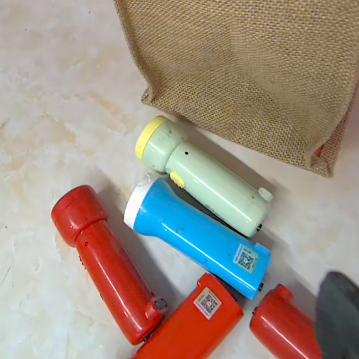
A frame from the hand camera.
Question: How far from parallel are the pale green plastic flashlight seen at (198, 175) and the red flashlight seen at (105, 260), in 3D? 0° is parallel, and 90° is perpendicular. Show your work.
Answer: Ends: right (259, 226); left (143, 130)
Axis, left to right (right, down, forward): x=0.78, y=0.60, z=-0.20
Other ends: upper (66, 193); lower (149, 334)
Other axis, lower to upper: x=-0.62, y=-0.74, z=0.26
Result: 13°

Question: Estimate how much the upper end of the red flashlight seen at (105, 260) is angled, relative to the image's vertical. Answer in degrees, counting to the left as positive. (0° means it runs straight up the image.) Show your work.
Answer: Ends: upper (66, 193); lower (149, 334)
Result: 30

